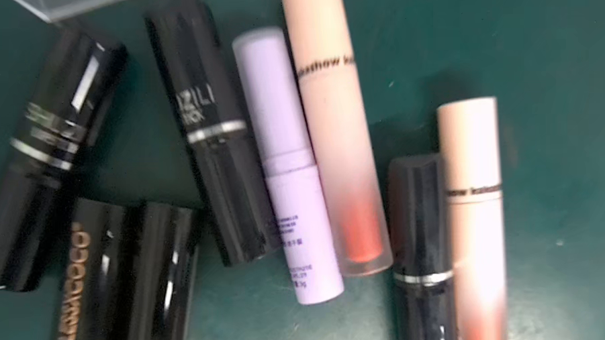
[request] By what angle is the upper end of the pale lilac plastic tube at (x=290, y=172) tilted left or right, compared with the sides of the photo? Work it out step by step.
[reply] Ends: upper (x=257, y=29); lower (x=320, y=302)
Result: 13 degrees left
